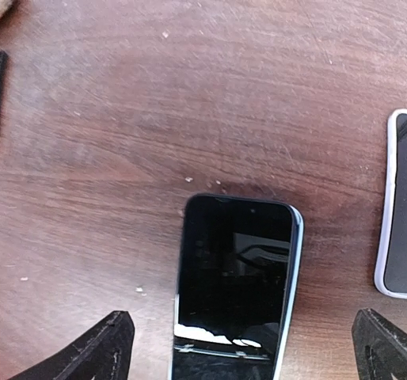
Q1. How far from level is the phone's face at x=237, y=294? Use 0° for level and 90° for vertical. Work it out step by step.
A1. Normal (right, down, forward): (-0.14, -0.15, -0.98)
Up: (-0.16, -0.21, -0.97)
Result: 3°.

